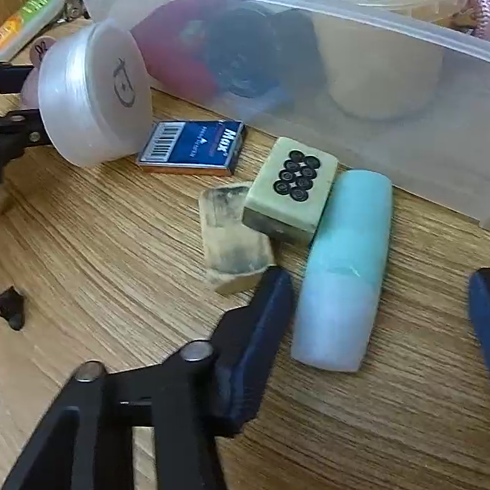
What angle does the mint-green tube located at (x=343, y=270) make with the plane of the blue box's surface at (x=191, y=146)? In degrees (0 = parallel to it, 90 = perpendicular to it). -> 3°
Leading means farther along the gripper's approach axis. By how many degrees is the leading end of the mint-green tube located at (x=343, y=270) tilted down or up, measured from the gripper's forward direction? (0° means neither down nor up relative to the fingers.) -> Up by 42°
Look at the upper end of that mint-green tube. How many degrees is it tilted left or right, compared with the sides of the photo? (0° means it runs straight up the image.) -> Right by 10°
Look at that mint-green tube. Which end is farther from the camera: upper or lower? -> Upper
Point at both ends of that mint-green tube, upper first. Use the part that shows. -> (x=362, y=169) and (x=325, y=370)
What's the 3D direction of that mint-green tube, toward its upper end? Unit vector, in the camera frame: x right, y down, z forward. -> (0.29, -0.90, 0.33)
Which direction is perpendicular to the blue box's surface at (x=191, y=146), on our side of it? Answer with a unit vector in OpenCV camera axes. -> (-0.26, -0.45, -0.86)
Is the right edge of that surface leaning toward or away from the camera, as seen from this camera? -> Toward
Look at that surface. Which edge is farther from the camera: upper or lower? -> Upper
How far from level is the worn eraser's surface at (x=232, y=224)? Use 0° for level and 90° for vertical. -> 4°
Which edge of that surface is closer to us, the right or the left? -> Right
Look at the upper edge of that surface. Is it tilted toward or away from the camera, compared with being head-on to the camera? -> Away
